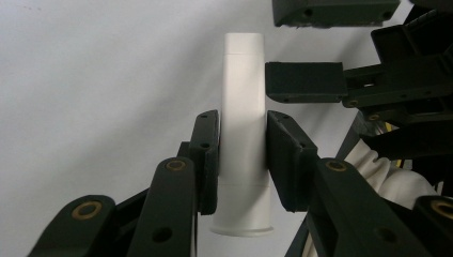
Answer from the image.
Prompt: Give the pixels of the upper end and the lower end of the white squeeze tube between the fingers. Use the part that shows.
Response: (243, 33) and (244, 235)

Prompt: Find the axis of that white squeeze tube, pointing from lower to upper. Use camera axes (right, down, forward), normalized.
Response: (0.01, -0.99, 0.15)

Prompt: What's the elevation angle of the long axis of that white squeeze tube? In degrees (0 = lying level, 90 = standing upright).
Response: 0 degrees

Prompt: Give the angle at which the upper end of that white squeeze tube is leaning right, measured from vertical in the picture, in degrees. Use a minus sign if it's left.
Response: 0

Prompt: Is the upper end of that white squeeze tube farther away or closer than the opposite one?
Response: farther away

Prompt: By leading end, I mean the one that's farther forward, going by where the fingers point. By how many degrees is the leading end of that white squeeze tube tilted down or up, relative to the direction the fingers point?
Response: 63 degrees up

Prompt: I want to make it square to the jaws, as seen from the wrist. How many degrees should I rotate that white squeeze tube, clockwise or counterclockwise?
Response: 0 degrees

